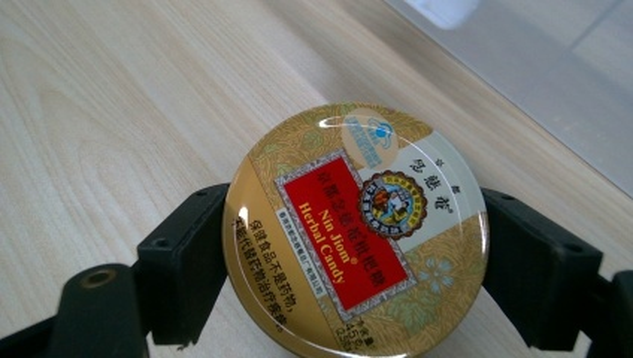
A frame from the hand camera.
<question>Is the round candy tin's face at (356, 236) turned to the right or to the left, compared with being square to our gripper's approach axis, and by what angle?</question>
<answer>3 degrees left</answer>
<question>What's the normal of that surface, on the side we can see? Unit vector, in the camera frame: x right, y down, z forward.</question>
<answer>x=-0.03, y=-0.21, z=-0.98</answer>
